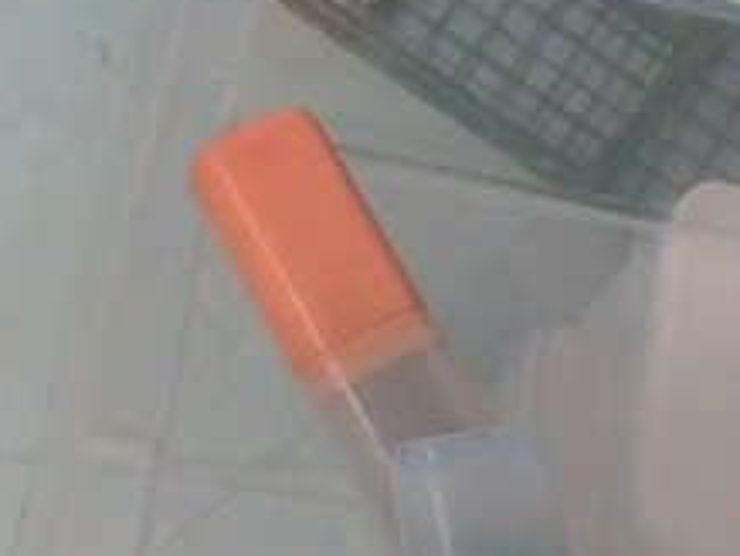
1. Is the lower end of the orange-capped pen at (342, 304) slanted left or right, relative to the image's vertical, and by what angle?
31 degrees right
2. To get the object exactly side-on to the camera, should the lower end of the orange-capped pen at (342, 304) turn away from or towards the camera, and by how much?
Turn it 15 degrees away from the camera
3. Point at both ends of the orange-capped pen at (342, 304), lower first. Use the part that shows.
(449, 481) and (234, 124)
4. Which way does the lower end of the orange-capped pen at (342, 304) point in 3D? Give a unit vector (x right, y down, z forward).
(0.50, 0.83, -0.25)
